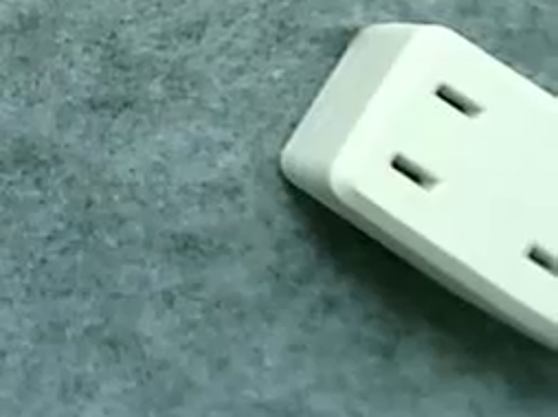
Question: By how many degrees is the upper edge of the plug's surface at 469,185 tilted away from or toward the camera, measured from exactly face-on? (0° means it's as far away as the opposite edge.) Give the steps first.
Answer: Normal (right, down, forward): x=0.33, y=0.14, z=-0.93
Result: 7 degrees toward

